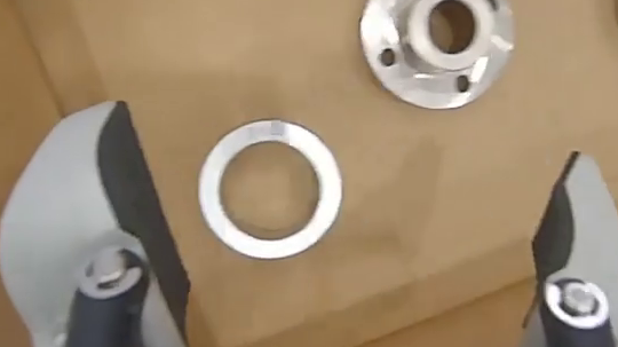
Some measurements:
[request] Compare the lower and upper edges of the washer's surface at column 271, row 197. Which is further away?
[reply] lower
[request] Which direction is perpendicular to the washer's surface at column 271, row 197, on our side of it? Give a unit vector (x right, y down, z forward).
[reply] [0.05, 0.14, -0.99]
